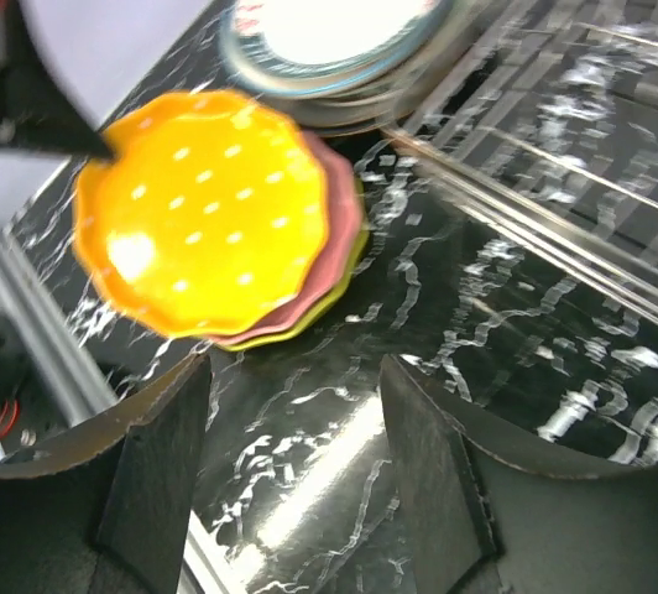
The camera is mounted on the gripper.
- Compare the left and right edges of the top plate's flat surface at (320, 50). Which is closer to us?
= Right
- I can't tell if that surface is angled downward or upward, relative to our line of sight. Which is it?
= Up
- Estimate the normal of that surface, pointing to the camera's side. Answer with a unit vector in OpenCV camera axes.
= [-0.26, -0.46, -0.85]
